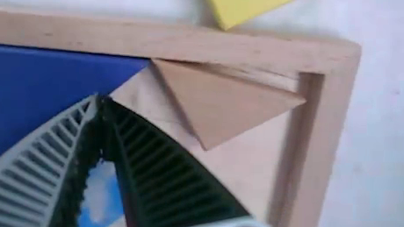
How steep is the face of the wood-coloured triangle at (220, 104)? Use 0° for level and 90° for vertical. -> 3°
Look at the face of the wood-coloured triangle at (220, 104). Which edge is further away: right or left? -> right
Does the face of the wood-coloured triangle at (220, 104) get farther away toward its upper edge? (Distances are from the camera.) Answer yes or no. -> no
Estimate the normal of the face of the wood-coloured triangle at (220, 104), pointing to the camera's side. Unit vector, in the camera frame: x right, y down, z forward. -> (0.22, 0.46, -0.86)
